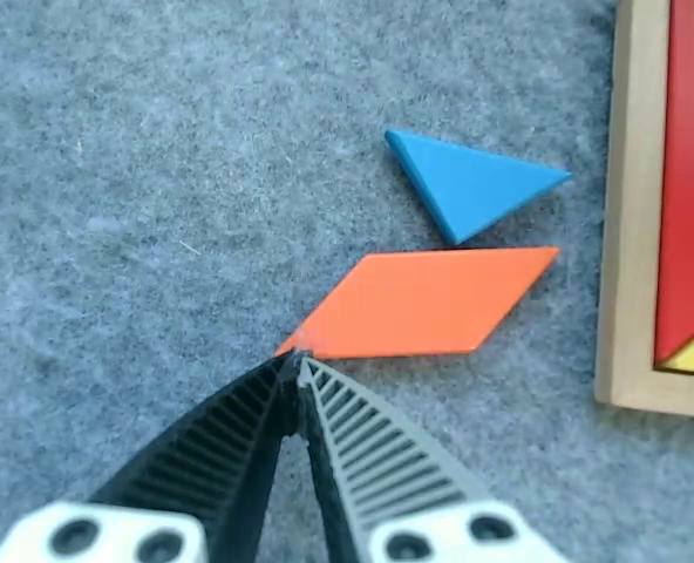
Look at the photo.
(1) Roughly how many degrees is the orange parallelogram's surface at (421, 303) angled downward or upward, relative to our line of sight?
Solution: Upward by 4 deg.
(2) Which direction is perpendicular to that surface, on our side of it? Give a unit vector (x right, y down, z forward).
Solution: (0.04, -0.10, -0.99)
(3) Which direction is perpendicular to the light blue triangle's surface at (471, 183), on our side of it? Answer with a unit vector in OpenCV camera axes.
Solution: (0.03, -0.05, -1.00)
